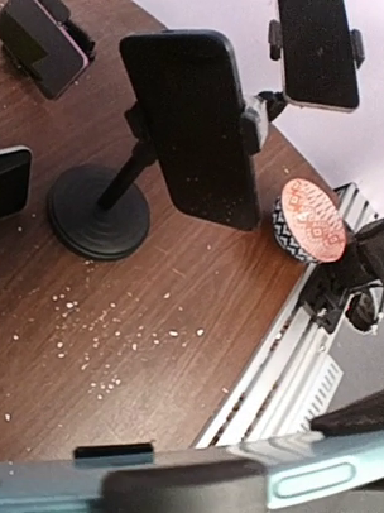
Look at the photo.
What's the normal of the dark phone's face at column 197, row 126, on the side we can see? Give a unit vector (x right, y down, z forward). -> [-0.48, 0.72, -0.50]
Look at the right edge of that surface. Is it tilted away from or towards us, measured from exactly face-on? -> towards us
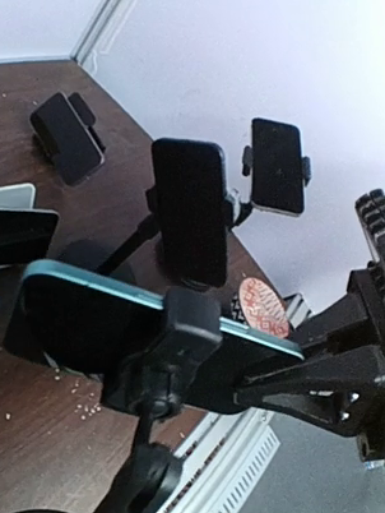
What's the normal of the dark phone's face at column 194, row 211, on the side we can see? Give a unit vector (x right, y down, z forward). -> [-0.45, 0.48, -0.75]
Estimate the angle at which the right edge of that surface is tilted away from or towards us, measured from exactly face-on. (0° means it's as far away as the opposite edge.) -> towards us by 29°
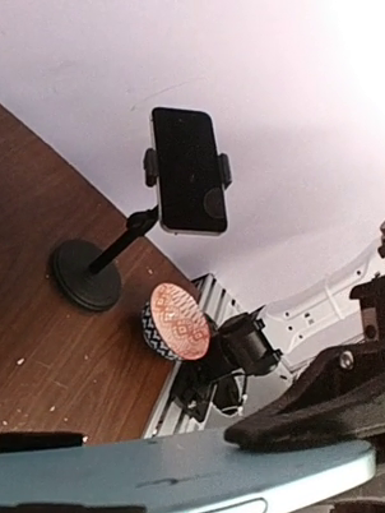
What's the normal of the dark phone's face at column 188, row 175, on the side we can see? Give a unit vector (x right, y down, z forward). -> [0.32, -0.28, -0.90]
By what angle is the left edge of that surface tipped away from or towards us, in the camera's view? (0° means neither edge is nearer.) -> towards us by 20°
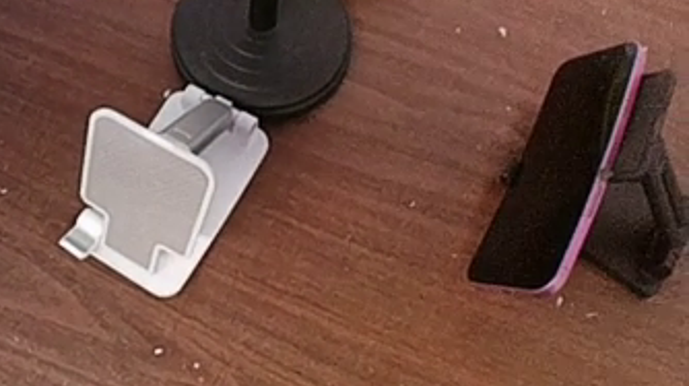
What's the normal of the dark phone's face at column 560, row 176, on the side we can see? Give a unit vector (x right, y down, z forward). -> [-0.74, -0.56, -0.37]
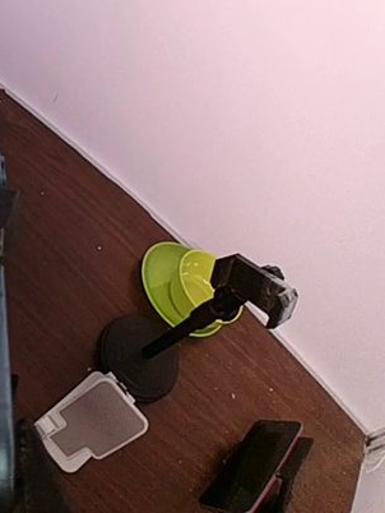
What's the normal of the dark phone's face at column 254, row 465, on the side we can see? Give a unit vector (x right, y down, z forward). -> [-0.41, -0.88, -0.25]
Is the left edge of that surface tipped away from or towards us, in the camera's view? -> away from us
